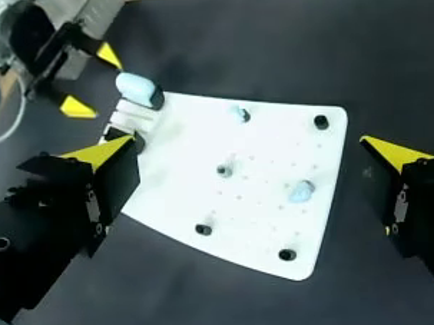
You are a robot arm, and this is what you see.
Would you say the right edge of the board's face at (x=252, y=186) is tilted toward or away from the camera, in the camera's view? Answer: toward
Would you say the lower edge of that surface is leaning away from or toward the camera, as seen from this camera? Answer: toward
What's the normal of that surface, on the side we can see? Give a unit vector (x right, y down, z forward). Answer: x=-0.46, y=-0.32, z=-0.83
